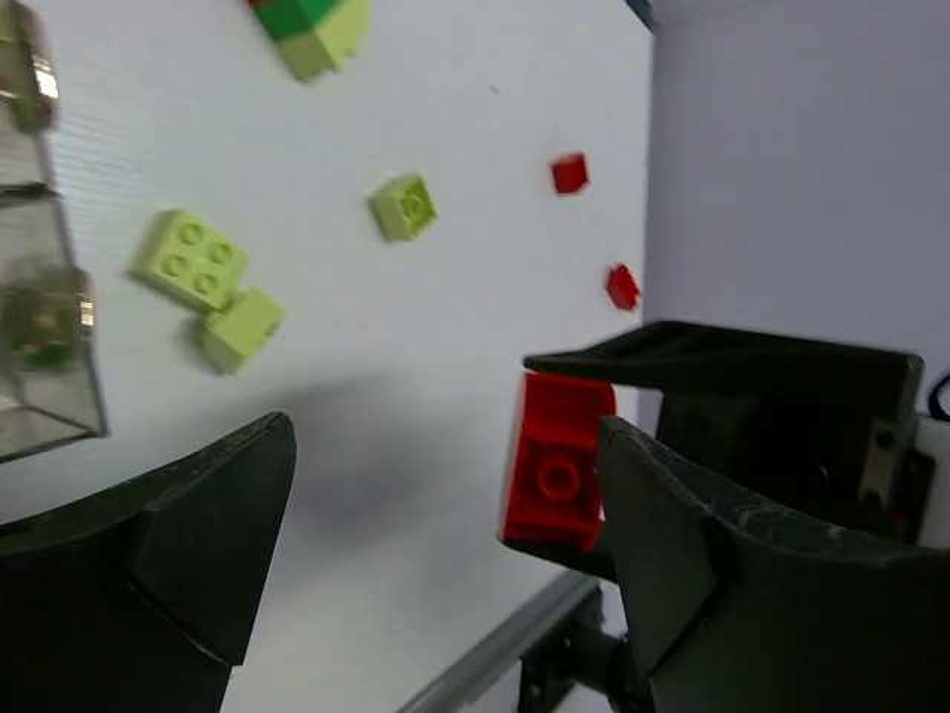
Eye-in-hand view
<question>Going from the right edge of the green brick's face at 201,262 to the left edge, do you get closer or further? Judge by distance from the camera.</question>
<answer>Closer.</answer>
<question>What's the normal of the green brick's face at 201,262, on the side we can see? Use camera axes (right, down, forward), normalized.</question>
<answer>(0.82, 0.11, -0.56)</answer>
